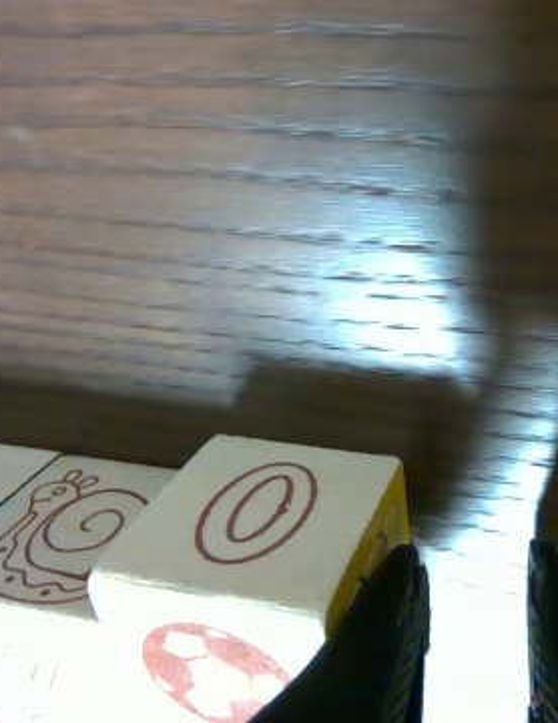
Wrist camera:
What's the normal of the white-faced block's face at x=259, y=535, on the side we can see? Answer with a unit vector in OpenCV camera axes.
x=-0.19, y=-0.82, z=-0.55

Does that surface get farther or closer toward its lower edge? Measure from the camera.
Closer

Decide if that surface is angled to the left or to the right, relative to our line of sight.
Left

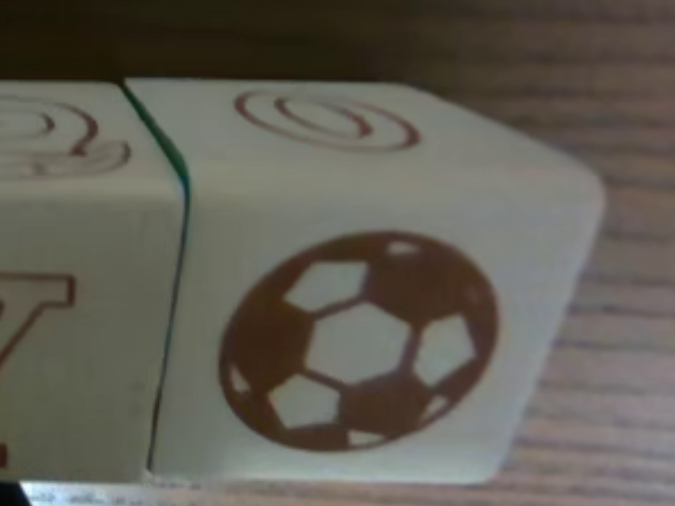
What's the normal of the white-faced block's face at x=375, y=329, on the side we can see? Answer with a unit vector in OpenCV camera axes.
x=0.40, y=0.43, z=-0.81

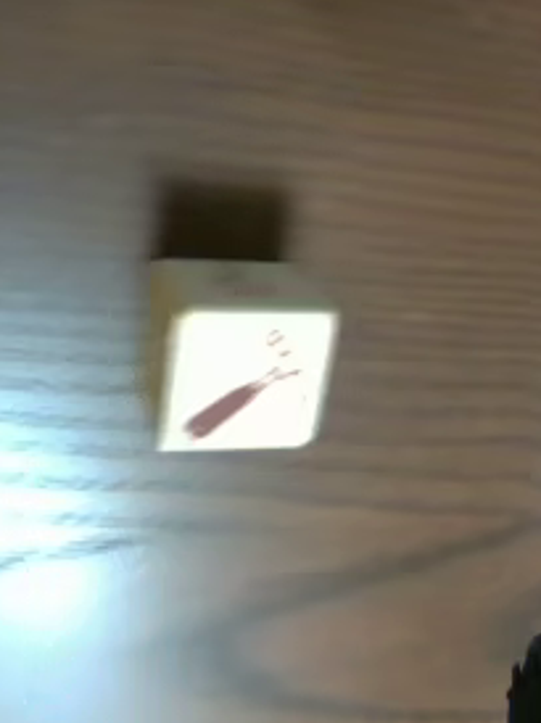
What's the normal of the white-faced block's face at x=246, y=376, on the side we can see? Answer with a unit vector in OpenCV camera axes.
x=0.33, y=0.42, z=-0.84

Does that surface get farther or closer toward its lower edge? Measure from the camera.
Farther

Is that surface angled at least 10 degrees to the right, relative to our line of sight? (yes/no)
Yes

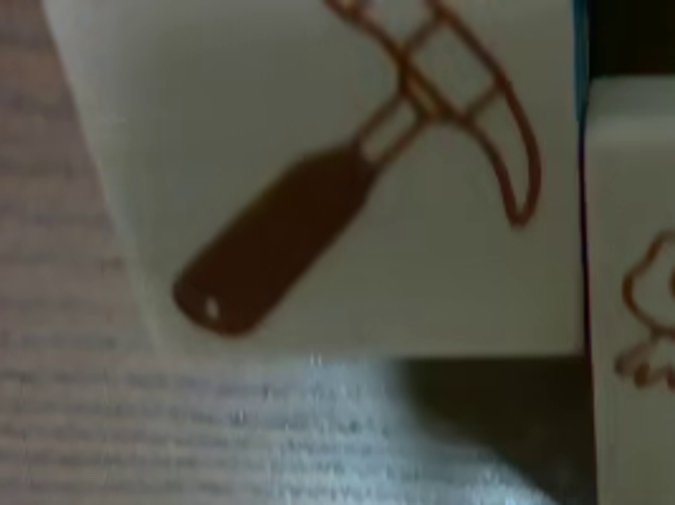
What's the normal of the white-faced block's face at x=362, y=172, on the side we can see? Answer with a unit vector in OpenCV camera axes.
x=-0.28, y=0.27, z=-0.92

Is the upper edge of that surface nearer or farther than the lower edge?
Nearer

